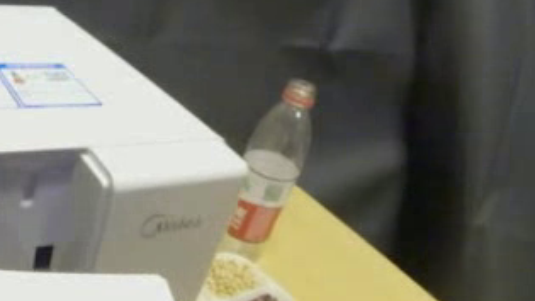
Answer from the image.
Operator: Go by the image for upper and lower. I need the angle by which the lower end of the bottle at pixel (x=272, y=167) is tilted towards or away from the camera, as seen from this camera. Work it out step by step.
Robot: Ends: lower (x=240, y=254); upper (x=299, y=79)
Axis, upper to lower (right, down, forward): (-0.27, 0.92, 0.27)
Result: Away by 18 deg.
